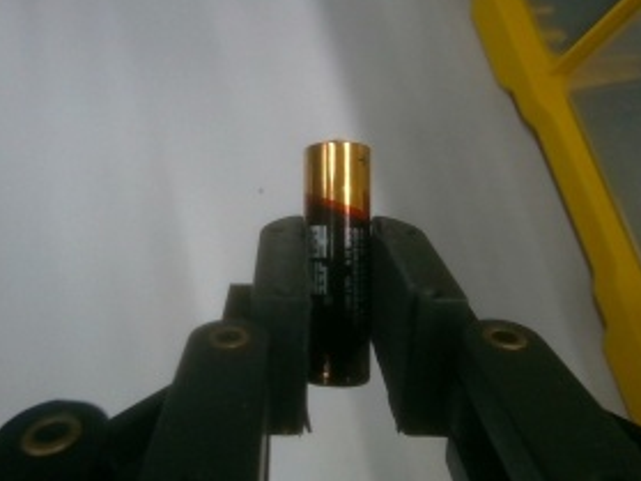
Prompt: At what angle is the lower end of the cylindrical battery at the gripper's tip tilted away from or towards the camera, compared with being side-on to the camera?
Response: 5° away from the camera

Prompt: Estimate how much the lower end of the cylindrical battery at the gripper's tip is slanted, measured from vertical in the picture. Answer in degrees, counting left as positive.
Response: 1

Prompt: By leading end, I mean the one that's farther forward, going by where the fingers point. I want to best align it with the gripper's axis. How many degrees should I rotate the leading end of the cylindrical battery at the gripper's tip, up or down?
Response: Turn it 72° down

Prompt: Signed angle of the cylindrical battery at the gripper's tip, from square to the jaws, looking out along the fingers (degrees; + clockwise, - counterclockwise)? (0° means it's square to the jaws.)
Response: 0

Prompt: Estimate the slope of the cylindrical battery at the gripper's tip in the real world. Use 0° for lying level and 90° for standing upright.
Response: 19°

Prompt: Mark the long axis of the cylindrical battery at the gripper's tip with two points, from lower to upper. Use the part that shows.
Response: (339, 385) and (343, 141)

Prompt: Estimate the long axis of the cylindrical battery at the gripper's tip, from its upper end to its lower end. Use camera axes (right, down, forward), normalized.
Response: (-0.01, 1.00, 0.04)

